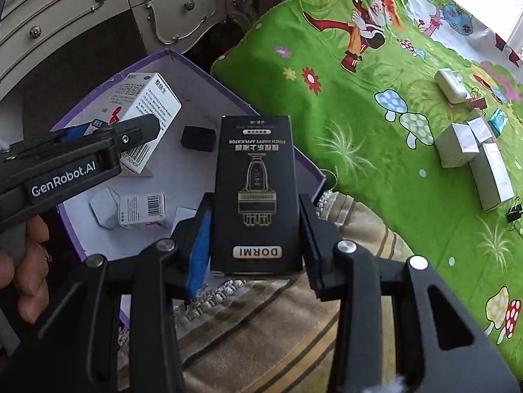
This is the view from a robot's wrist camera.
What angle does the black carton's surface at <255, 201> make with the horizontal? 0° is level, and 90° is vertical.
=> 3°.
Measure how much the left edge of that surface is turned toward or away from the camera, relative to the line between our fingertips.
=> 1° away from the camera.
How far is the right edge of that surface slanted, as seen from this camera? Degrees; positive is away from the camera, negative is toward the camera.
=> -1
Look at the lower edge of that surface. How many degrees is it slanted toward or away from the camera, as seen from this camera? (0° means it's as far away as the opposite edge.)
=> 19° toward the camera.
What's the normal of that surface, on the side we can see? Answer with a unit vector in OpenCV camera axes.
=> x=0.00, y=-0.34, z=-0.94
